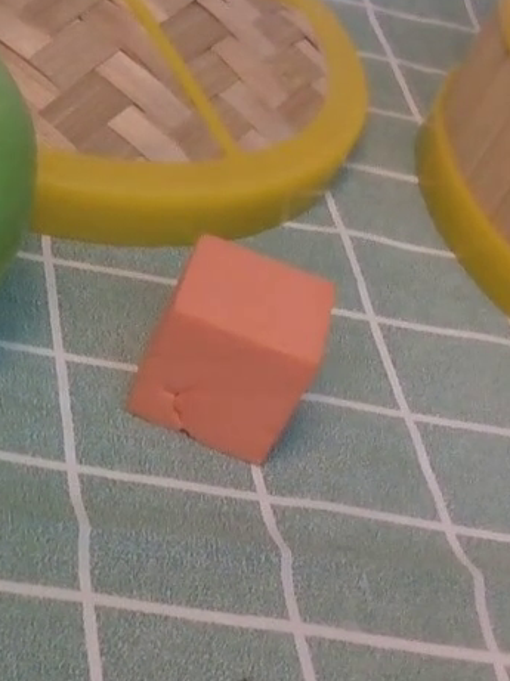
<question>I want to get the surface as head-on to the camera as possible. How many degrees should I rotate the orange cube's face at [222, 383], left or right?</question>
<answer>turn it 9° right</answer>
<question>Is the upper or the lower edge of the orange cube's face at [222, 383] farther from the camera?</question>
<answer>the lower edge</answer>
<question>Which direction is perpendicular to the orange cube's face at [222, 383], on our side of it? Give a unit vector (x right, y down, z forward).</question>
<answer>x=-0.11, y=0.52, z=-0.85</answer>
